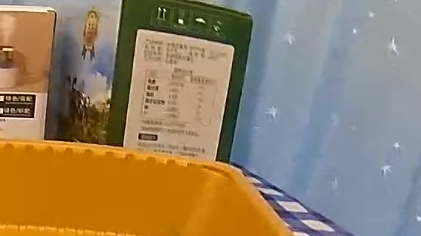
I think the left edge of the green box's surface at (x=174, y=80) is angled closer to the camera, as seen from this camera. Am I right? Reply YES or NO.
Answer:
YES
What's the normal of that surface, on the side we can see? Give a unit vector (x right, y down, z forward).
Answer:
[0.45, 0.18, -0.88]
